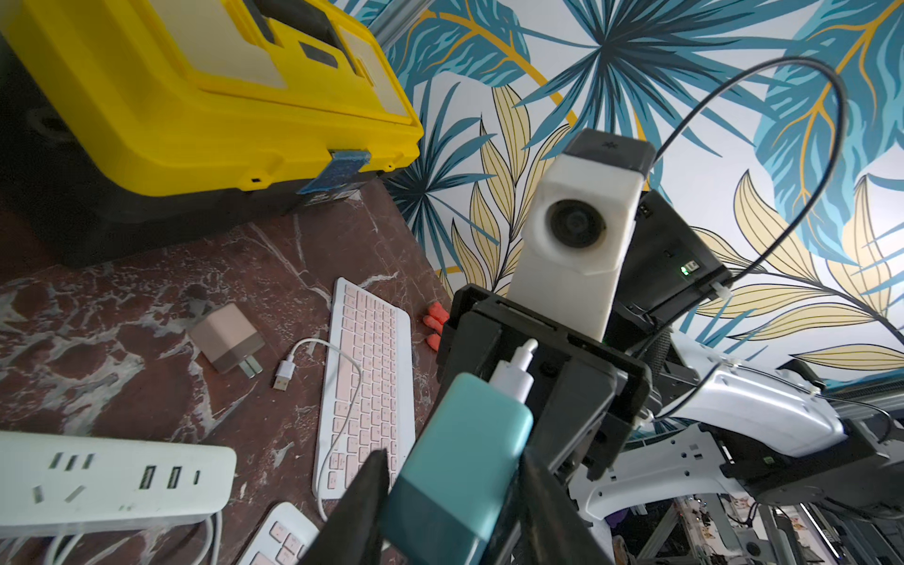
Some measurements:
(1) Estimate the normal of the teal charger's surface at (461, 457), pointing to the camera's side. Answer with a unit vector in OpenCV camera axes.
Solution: (0.06, -0.62, -0.78)
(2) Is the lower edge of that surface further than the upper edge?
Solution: no
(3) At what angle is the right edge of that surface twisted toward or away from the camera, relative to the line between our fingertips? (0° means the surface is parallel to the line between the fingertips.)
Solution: 4° away from the camera
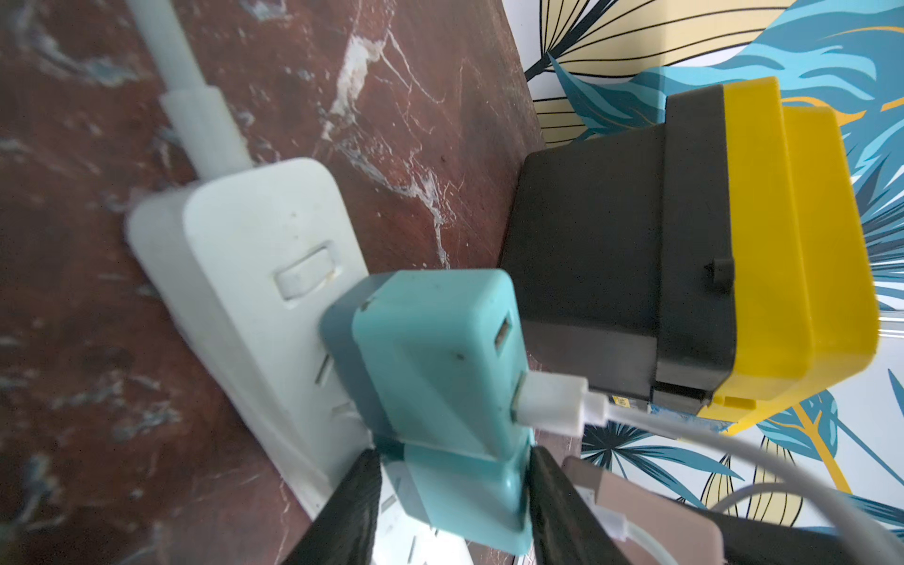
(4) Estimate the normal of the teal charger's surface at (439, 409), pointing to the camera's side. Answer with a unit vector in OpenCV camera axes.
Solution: (-0.38, 0.46, -0.80)
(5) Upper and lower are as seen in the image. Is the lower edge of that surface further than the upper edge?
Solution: yes
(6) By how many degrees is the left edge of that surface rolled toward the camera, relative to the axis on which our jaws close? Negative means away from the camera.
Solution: -22
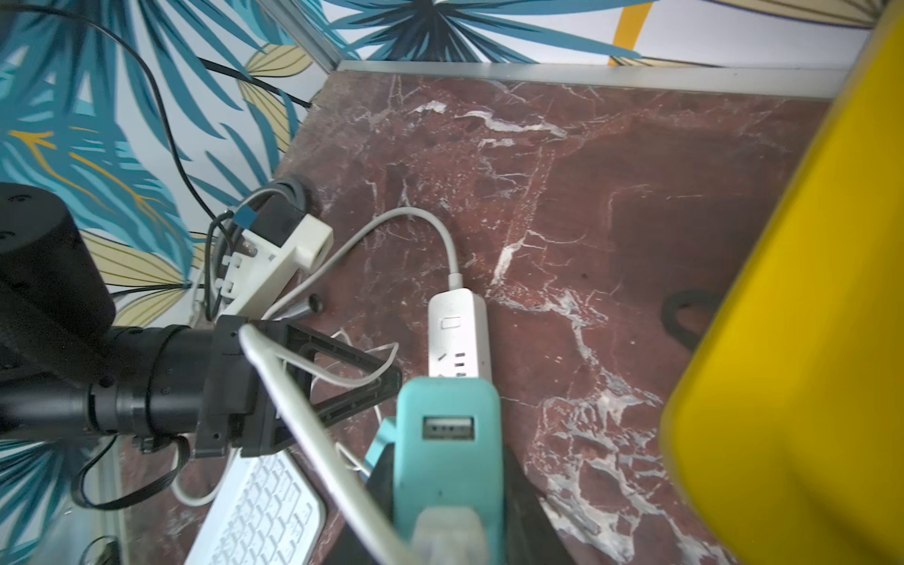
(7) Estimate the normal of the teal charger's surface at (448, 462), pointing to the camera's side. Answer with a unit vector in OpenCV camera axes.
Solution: (0.03, -0.28, -0.96)
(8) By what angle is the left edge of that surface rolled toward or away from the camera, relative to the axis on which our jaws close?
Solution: 0°
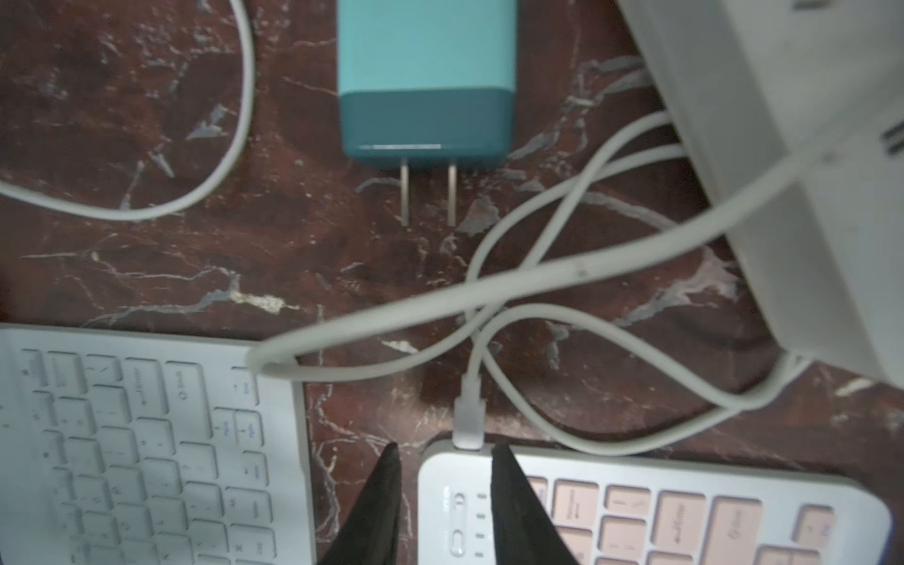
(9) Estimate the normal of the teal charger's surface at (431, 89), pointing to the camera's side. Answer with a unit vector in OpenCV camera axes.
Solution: (-0.08, 0.21, -0.98)
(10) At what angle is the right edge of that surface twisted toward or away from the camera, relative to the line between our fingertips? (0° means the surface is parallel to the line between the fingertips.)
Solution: 6° toward the camera
